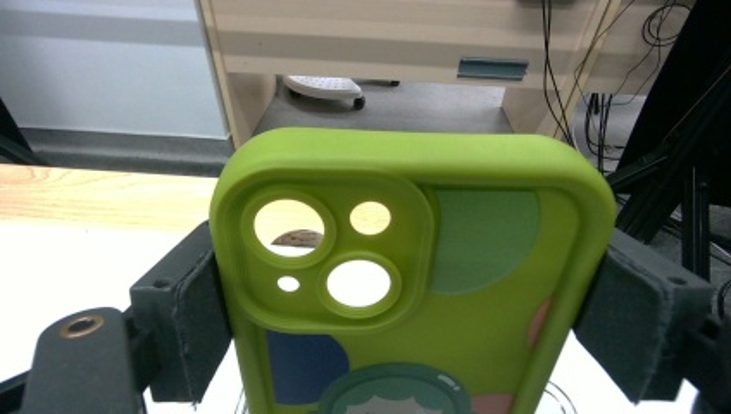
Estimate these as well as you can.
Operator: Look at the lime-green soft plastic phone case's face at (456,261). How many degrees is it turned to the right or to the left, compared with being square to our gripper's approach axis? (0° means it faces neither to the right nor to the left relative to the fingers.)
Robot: 0°
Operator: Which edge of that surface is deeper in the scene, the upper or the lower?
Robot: Lower
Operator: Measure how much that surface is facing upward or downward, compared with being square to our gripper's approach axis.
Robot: 12° down
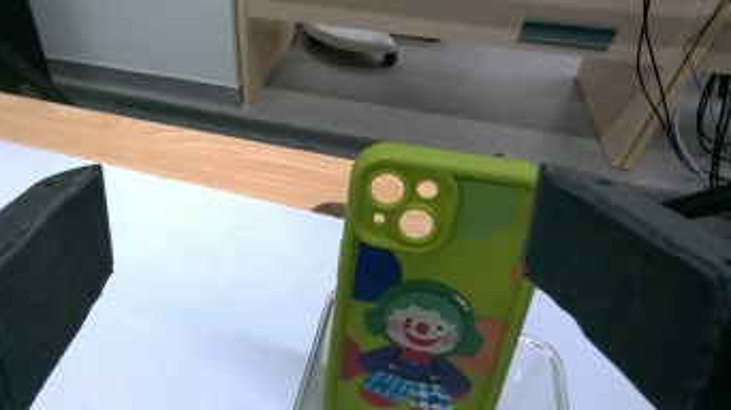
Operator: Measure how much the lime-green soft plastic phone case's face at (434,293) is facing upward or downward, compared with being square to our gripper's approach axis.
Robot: 4° down
